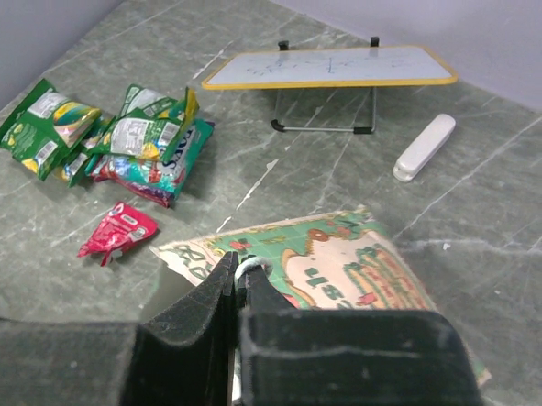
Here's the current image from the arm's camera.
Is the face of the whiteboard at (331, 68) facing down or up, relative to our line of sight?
Up.
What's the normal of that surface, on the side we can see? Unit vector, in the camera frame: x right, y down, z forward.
[-0.05, -0.85, -0.53]
